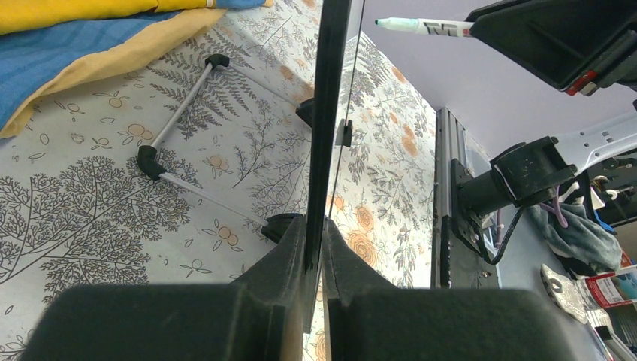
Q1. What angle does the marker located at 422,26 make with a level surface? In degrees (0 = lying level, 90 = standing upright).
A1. 38°

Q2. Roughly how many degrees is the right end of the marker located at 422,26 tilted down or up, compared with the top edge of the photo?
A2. down by 4°

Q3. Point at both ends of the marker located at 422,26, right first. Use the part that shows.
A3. 472,30 and 375,22

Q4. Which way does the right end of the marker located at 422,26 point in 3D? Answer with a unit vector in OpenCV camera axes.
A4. (0.99, 0.10, -0.08)

